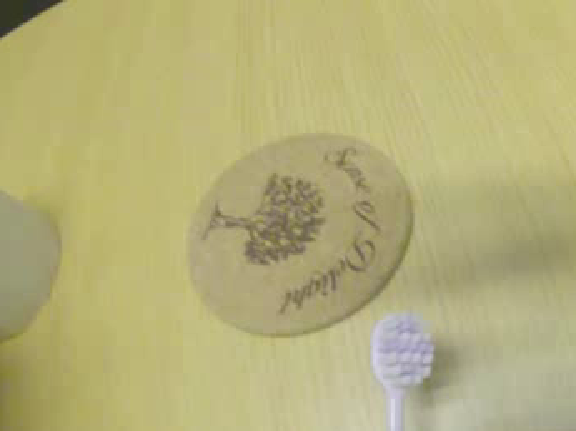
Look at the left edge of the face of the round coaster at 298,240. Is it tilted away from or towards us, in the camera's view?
away

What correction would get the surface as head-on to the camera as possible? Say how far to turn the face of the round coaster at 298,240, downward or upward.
turn it down by 30°

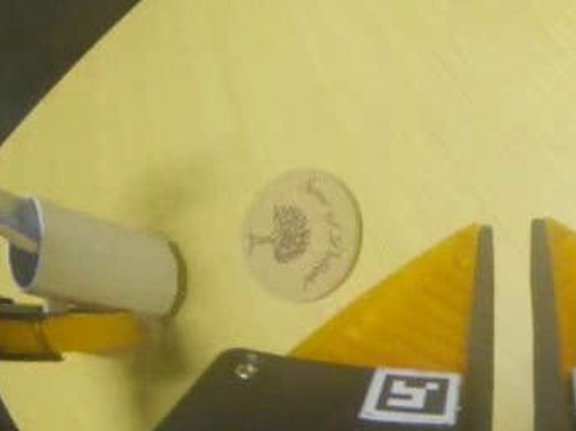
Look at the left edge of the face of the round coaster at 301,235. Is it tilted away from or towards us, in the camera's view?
away

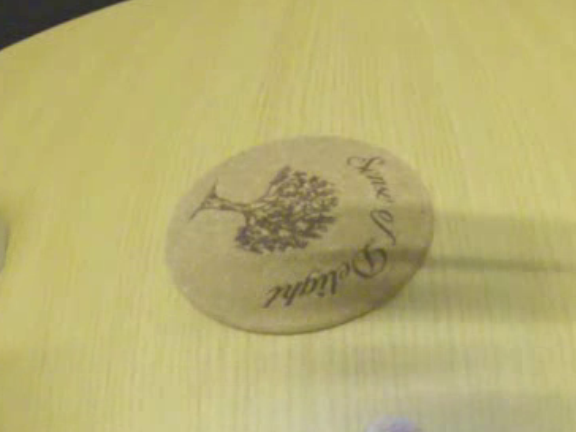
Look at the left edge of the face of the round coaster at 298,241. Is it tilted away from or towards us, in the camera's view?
away

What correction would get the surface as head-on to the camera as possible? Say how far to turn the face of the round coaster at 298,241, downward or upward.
turn it down by 36°

